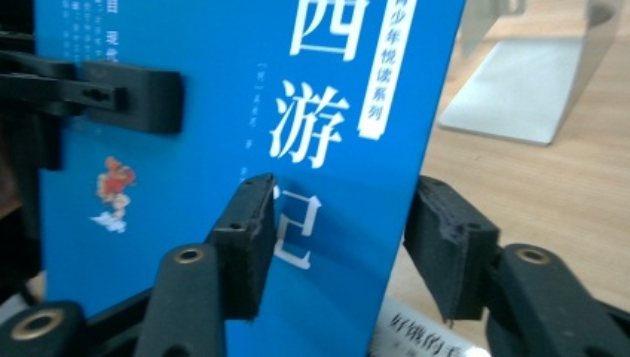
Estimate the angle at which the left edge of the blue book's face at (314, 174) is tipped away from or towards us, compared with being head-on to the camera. Away by 20°
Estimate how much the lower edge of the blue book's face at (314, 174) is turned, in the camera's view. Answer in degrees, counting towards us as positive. -7
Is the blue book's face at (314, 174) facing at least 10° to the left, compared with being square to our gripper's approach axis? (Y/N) Y
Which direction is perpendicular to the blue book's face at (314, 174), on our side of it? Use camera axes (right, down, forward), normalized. (-0.34, 0.13, -0.93)
